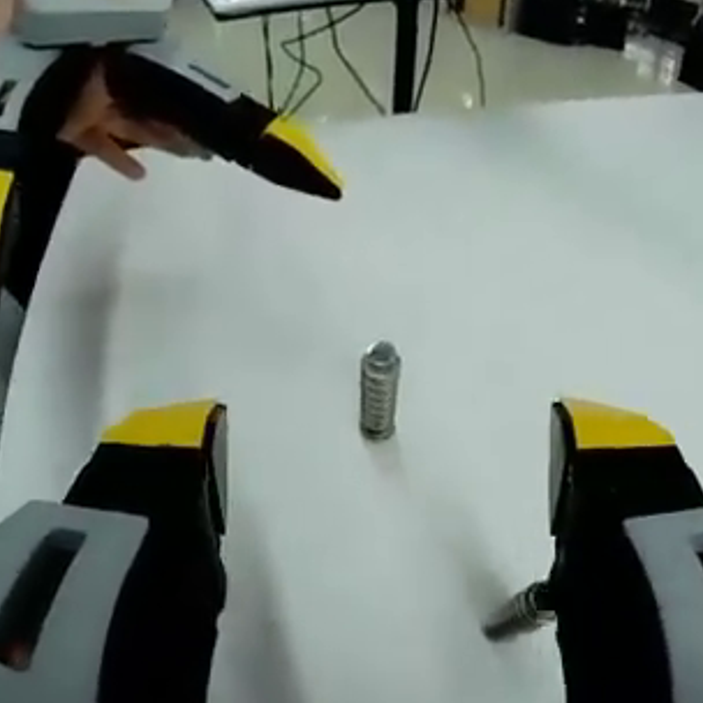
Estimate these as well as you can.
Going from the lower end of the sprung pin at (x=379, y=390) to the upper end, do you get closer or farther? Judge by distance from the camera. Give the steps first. Ends: upper (x=382, y=340); lower (x=376, y=440)
Axis, lower to upper (right, down, forward): x=0.00, y=-0.67, z=-0.74
Result: closer
